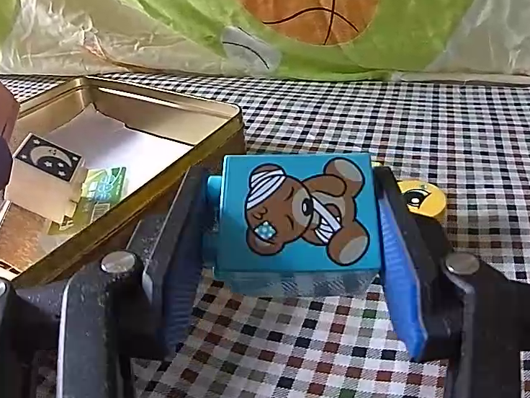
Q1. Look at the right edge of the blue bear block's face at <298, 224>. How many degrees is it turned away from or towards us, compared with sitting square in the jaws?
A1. Towards us by 2 degrees.

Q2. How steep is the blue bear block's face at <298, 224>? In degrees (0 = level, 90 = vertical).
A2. 30 degrees.

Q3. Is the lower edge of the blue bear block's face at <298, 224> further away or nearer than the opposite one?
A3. Nearer.

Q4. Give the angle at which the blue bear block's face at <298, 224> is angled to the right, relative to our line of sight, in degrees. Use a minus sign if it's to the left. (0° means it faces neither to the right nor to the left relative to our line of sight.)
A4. -1

